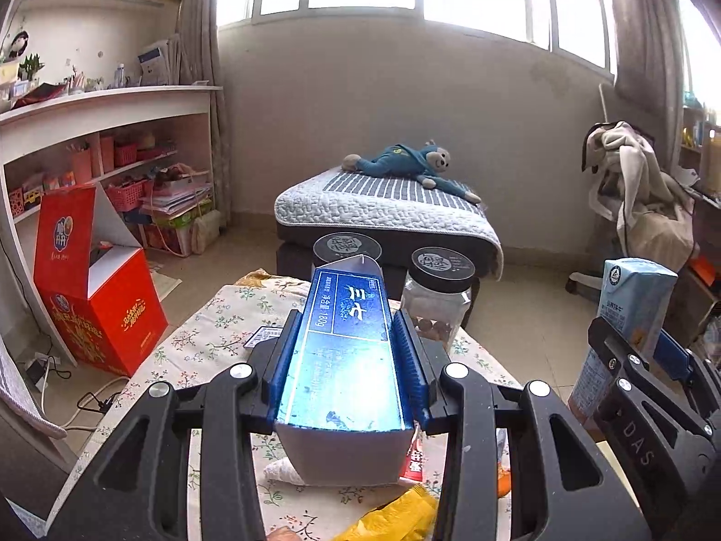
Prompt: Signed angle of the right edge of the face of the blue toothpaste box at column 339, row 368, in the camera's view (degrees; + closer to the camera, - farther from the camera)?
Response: -6

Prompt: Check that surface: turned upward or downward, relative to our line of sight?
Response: Upward.

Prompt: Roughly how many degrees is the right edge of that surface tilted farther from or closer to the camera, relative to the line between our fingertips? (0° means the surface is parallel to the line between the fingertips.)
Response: Farther from the camera by 5 degrees.

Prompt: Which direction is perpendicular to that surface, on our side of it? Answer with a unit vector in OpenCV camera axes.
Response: [0.11, -0.90, -0.42]

